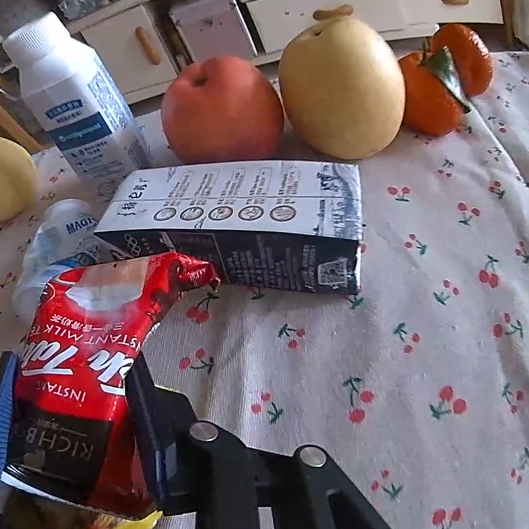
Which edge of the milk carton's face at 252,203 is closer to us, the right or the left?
The right edge.
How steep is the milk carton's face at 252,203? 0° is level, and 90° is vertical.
7°.
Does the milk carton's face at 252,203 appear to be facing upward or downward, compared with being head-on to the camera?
Upward.
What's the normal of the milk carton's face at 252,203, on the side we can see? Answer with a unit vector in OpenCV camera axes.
(-0.07, -0.68, -0.73)
